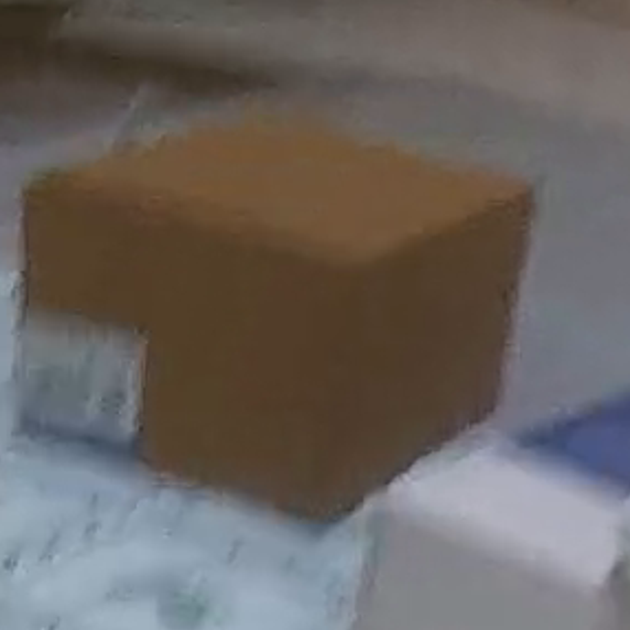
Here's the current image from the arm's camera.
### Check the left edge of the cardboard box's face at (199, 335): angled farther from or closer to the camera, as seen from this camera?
farther from the camera

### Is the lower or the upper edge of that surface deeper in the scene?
the lower edge

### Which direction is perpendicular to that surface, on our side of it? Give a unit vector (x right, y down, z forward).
(-0.44, 0.19, -0.88)

